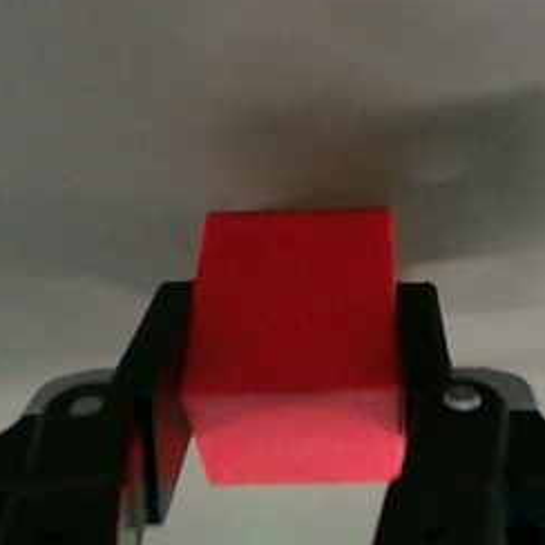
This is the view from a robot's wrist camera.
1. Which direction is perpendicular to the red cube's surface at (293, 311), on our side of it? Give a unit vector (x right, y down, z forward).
(-0.10, -0.55, -0.83)
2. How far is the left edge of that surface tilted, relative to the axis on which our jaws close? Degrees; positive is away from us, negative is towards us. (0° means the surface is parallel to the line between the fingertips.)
1
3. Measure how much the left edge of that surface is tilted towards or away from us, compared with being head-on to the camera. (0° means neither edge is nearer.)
away by 5 degrees
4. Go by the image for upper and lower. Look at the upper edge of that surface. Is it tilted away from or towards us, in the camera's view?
away
